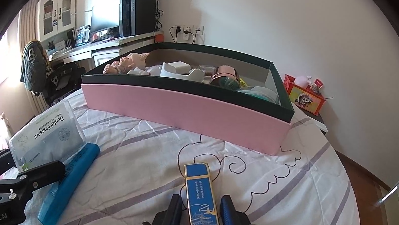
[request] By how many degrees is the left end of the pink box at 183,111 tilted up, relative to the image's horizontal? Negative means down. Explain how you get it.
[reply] Ends: left 79,94; right 285,143
Result: 13
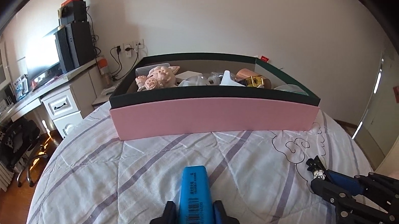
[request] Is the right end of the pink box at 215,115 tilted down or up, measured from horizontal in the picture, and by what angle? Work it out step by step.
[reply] Ends: right 318,119; left 111,126
Result: 2 degrees up
